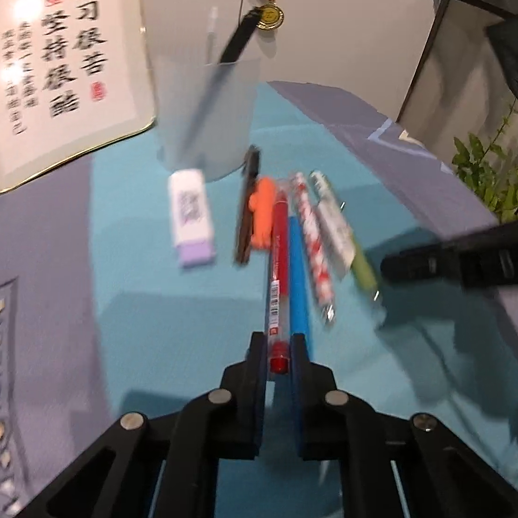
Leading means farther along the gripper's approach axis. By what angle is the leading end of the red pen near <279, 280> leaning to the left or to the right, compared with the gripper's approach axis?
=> To the right by 1 degree.
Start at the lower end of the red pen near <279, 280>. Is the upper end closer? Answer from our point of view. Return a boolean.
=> False
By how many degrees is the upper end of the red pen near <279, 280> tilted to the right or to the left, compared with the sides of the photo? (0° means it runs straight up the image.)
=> To the right by 1 degree.
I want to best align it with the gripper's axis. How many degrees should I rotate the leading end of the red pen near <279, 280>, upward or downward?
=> Turn it downward by 36 degrees.
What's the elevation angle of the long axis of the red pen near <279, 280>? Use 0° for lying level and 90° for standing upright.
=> 2 degrees.
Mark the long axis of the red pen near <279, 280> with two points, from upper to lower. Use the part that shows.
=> <280, 186> and <278, 373>
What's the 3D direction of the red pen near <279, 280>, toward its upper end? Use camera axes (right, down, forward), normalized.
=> (0.06, -0.75, 0.66)
